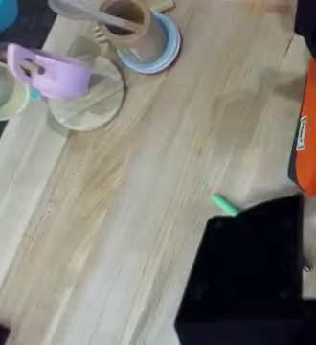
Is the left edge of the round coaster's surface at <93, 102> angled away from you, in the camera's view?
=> Yes.
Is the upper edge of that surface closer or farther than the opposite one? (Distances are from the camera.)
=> Farther.
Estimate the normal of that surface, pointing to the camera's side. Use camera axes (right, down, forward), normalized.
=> [-0.43, -0.11, -0.89]
